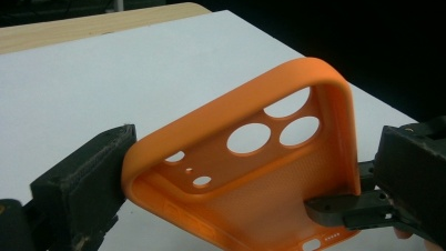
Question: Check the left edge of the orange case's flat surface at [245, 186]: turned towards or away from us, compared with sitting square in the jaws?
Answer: Towards us.

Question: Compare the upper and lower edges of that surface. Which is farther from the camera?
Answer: The lower edge.

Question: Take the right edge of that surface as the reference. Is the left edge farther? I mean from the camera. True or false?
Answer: False.

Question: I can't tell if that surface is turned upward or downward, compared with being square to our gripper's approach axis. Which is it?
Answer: Downward.

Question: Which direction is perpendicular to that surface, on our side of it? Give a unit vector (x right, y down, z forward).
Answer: x=0.15, y=0.67, z=-0.72

